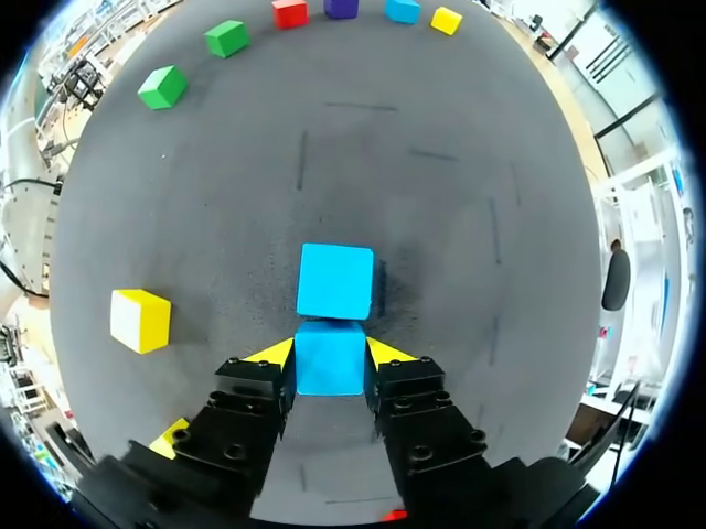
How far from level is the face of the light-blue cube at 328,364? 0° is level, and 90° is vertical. 4°
